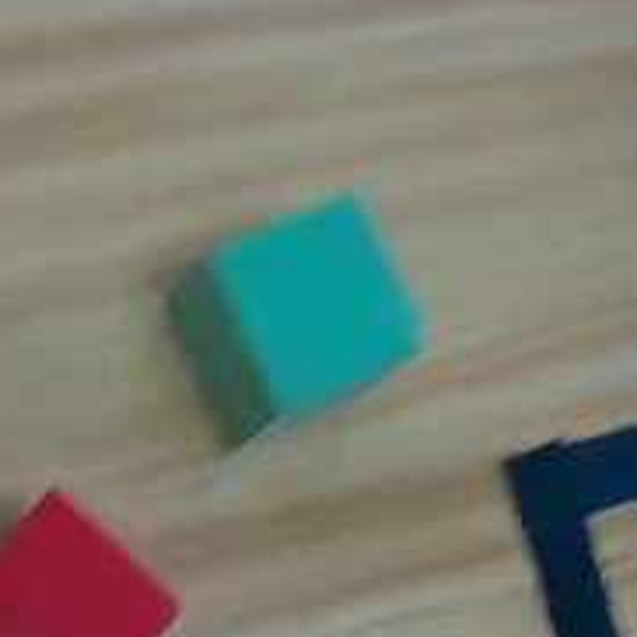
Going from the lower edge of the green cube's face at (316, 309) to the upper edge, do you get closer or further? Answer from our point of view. Further.
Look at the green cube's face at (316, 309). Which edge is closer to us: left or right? Left.
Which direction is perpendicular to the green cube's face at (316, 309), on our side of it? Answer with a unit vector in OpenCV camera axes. (0.32, -0.30, -0.90)
